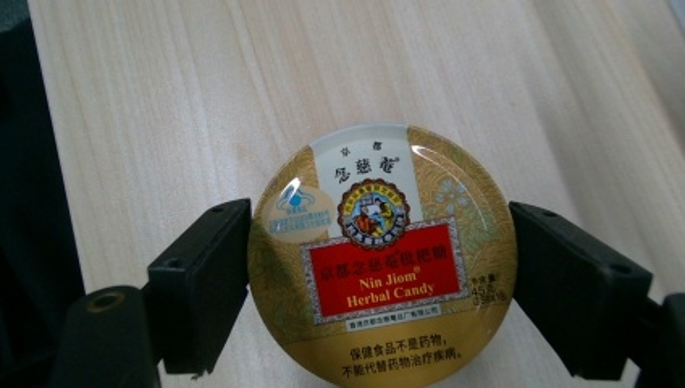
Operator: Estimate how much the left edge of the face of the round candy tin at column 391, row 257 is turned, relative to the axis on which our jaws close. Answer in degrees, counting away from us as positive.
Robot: 2
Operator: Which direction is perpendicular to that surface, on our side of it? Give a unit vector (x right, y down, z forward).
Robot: [-0.02, -0.04, -1.00]
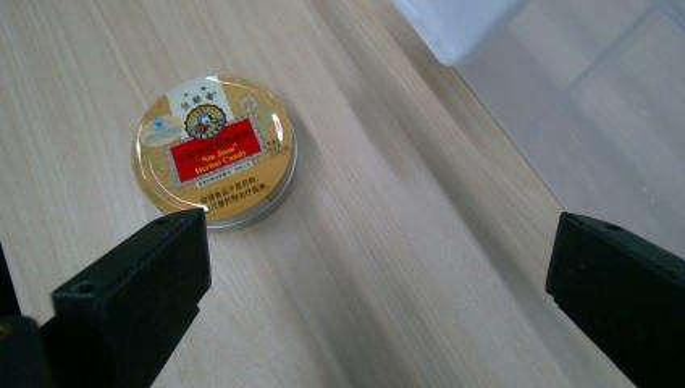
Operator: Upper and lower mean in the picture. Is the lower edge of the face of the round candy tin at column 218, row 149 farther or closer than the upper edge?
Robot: closer
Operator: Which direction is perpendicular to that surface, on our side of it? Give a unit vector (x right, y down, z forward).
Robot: [0.01, -0.31, -0.95]
